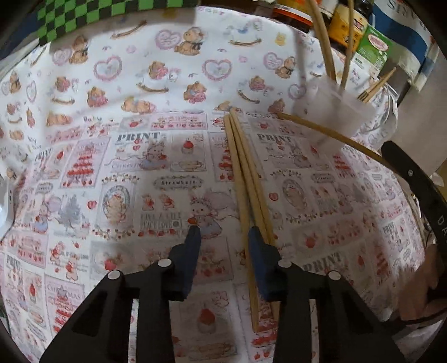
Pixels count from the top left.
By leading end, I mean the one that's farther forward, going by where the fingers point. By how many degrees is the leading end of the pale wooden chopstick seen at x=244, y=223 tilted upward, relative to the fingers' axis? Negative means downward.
43
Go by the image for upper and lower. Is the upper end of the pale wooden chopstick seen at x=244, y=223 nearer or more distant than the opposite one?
More distant
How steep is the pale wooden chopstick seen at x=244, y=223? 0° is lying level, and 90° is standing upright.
1 deg
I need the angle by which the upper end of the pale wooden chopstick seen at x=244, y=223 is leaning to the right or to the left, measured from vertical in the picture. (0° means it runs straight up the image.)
7 deg left
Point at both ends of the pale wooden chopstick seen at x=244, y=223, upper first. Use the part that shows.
x=227, y=115 and x=256, y=331
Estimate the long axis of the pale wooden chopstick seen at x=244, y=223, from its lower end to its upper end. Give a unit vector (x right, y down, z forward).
x=-0.08, y=-0.83, z=0.55
